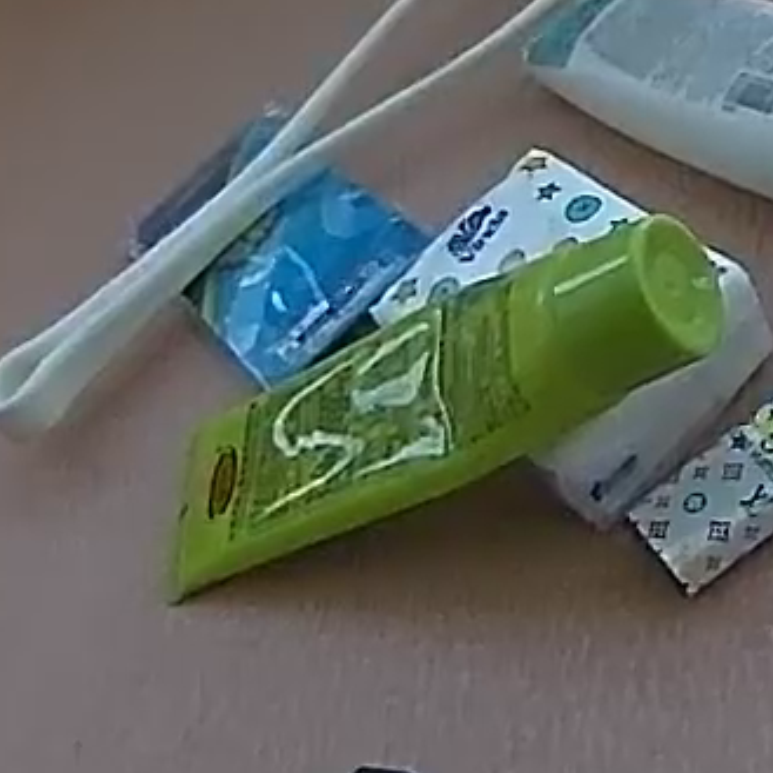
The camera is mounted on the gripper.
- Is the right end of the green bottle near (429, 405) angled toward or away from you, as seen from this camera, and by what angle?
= 46° toward me
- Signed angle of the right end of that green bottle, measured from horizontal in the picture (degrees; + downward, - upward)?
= -26
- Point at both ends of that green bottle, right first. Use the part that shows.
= (715, 269) and (149, 547)
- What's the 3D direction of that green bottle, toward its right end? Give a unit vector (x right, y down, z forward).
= x=0.64, y=-0.32, z=-0.70
